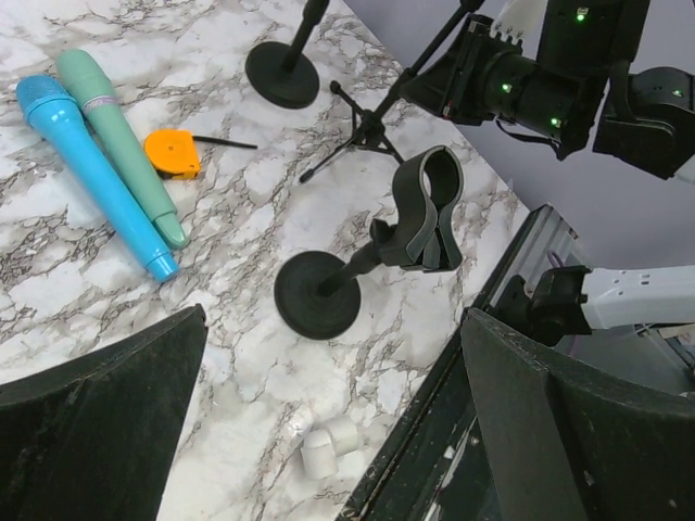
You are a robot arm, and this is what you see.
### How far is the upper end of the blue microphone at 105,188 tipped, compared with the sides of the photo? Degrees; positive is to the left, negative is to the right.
36

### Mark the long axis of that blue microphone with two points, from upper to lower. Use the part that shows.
24,78 and 170,277

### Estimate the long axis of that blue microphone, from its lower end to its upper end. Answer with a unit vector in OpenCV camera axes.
[-0.58, -0.81, -0.04]

